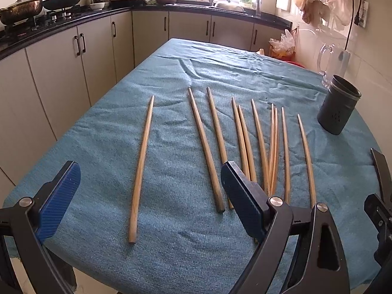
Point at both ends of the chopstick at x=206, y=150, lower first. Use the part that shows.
x=221, y=212 and x=188, y=88
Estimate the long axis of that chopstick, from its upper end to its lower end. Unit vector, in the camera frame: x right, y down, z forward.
(0.17, 0.74, -0.66)
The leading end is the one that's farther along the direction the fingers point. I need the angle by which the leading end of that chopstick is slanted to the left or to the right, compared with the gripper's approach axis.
right by 1°
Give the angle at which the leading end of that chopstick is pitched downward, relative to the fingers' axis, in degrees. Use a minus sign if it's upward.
-21
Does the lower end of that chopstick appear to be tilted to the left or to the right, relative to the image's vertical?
right
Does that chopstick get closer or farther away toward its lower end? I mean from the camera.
closer
